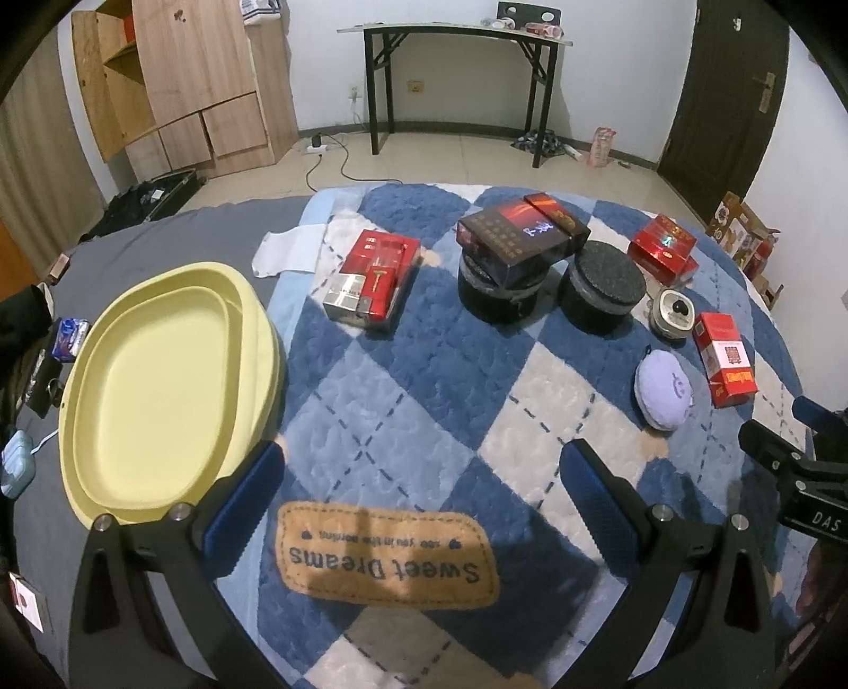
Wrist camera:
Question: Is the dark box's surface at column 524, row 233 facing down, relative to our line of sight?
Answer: no

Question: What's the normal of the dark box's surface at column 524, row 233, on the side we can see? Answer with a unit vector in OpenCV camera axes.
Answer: [0.01, -0.47, -0.88]

